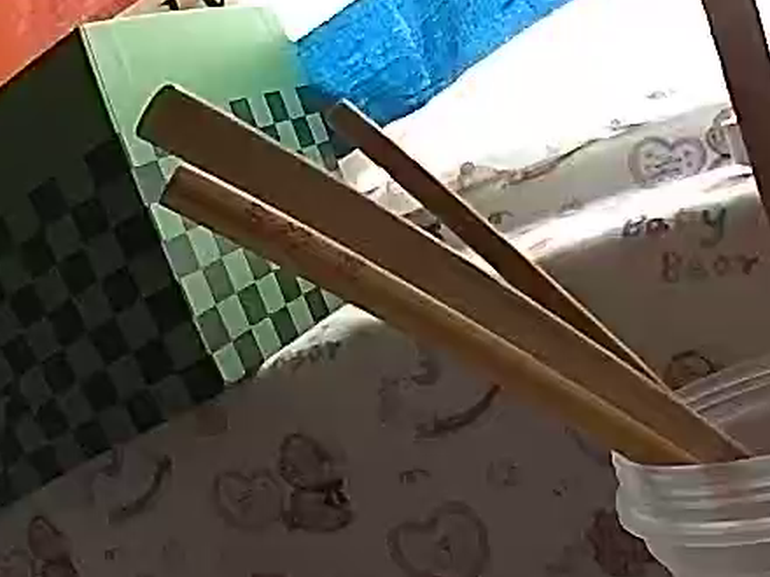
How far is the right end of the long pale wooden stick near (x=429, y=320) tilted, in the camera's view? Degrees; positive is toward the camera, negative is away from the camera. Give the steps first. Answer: Ends: right (x=688, y=472); left (x=168, y=181)
Axis, left to right (right, down, forward): [0.85, 0.50, 0.15]
Result: -12
